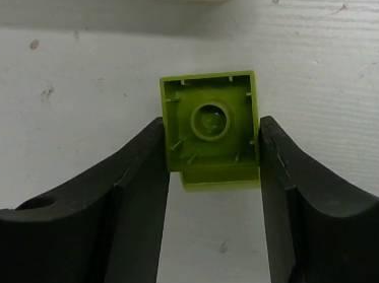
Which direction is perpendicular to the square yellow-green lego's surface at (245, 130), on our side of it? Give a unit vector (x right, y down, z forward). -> (-0.26, 0.15, -0.95)
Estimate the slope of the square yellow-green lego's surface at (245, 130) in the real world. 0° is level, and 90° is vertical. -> 3°
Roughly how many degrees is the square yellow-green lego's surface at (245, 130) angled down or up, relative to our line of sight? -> 7° down
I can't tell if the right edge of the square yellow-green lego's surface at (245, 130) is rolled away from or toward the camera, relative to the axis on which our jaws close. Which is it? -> toward the camera
